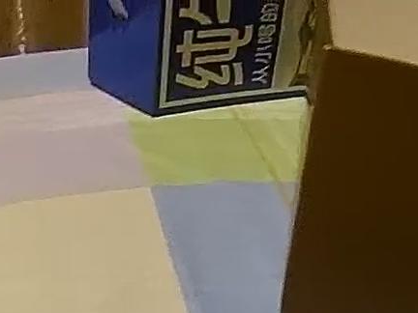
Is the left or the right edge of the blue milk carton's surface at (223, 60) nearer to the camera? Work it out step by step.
Normal (right, down, forward): x=0.54, y=0.40, z=-0.74
Result: left
